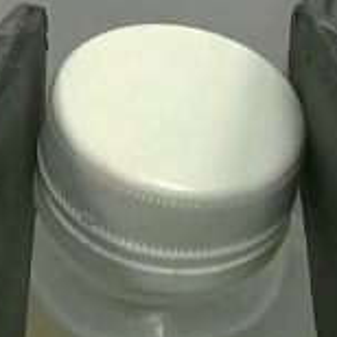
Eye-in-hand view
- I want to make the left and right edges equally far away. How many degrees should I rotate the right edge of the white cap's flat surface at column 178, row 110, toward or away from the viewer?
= Turn it toward the viewer by 11 degrees
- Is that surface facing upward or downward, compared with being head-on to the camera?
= Upward
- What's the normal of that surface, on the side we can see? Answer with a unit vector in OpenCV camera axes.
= [0.12, -0.69, -0.72]
